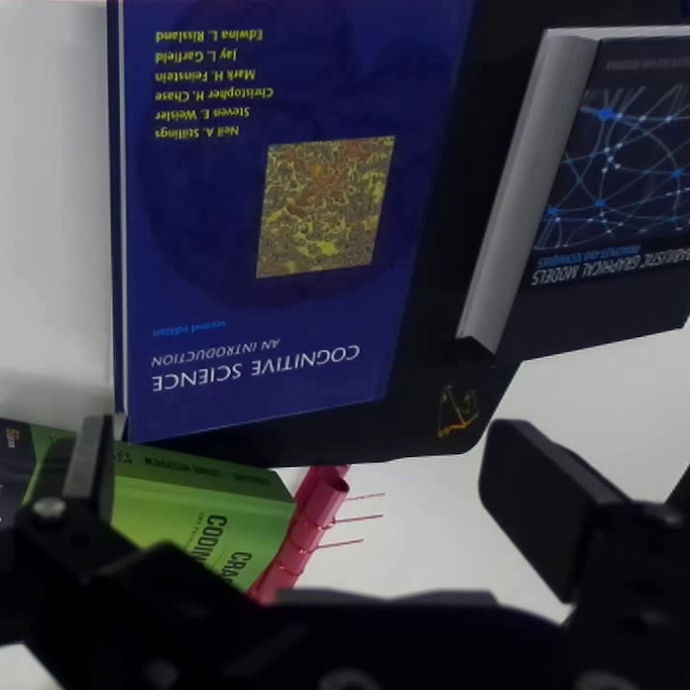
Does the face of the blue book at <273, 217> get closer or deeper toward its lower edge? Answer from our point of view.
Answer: deeper
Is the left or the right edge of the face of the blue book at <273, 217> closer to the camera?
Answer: left
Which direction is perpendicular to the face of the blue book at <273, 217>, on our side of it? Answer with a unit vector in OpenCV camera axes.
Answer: (0.49, 0.49, -0.72)
